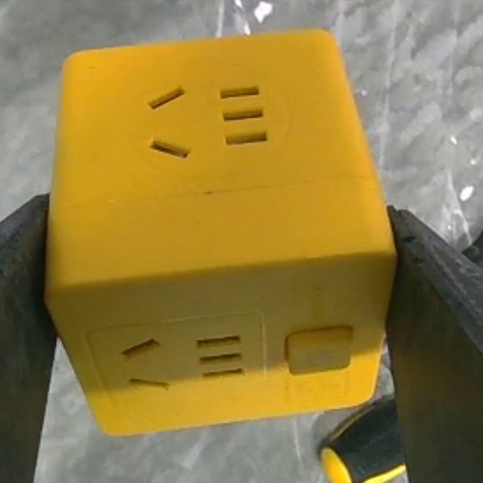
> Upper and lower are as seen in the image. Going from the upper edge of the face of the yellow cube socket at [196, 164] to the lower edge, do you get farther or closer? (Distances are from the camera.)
closer
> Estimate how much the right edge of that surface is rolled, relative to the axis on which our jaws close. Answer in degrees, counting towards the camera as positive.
1
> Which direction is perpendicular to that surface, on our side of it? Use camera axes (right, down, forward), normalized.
(-0.04, -0.53, -0.85)
